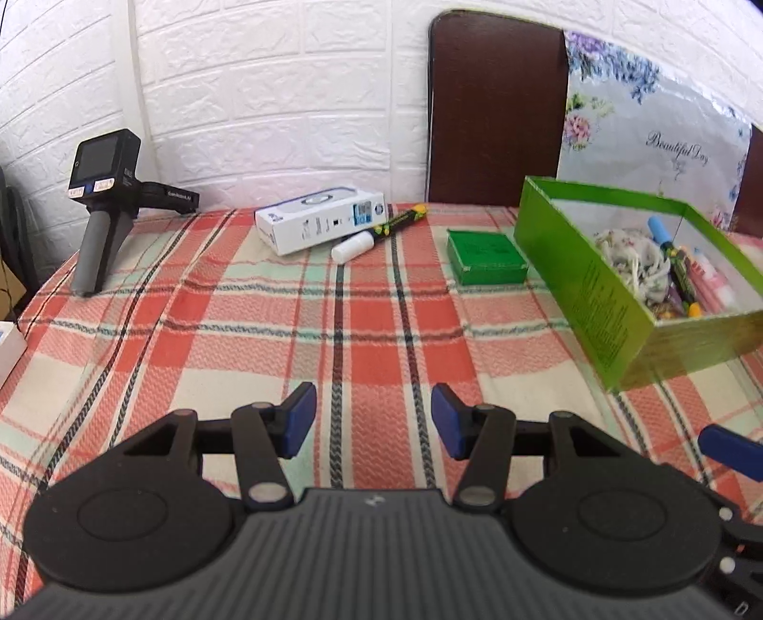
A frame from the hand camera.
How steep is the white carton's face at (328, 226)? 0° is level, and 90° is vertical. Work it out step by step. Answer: Normal (right, down, forward): [0.51, 0.40, -0.76]
Up: [0.01, -0.75, -0.66]
Result: 78°.
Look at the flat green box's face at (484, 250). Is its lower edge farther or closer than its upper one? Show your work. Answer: Normal (right, down, forward): [-0.02, -0.78, -0.63]
Result: Closer.
